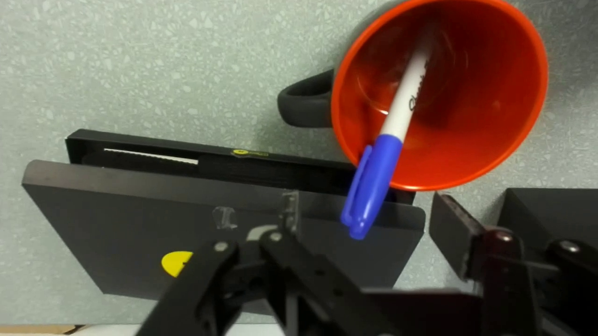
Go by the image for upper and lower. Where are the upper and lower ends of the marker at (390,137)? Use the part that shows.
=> (433,25) and (350,237)
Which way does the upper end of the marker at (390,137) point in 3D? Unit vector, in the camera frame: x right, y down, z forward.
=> (0.41, -0.84, 0.35)
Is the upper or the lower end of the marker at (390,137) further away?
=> upper
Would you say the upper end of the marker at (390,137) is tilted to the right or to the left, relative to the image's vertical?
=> right
